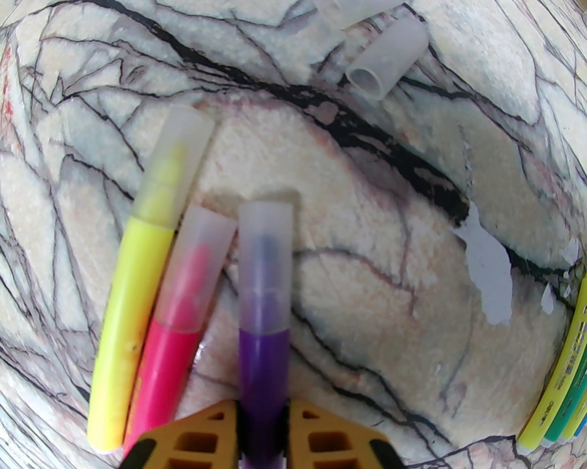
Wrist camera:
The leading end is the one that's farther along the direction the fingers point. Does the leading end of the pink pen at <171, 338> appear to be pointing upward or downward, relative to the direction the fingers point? Upward
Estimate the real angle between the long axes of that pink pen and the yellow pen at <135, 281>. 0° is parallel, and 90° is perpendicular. 4 deg
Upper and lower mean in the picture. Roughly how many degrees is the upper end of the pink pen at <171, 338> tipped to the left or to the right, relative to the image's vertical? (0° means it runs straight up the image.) To the right by 18 deg
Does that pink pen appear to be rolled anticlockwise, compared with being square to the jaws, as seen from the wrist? Nope
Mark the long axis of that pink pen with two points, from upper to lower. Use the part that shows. <216, 213> and <137, 459>
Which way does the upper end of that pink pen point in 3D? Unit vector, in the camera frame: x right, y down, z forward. (0.36, -0.93, 0.03)
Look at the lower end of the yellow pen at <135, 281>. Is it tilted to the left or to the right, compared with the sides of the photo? To the left
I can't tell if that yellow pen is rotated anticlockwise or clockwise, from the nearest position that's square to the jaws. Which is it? Clockwise
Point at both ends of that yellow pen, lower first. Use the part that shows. <102, 452> and <199, 110>
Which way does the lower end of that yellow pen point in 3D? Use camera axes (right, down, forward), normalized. (-0.32, 0.94, -0.08)
